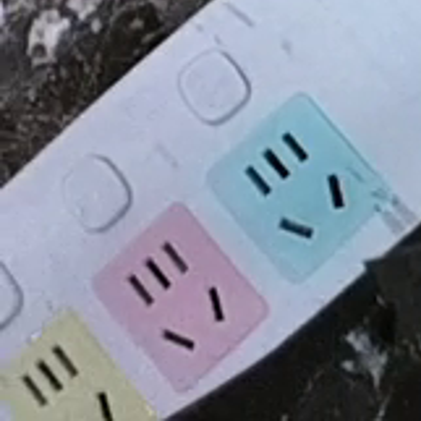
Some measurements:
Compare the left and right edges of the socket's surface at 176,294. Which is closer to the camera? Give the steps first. Normal (right, down, forward): (-0.29, -0.05, -0.96)
Result: Right
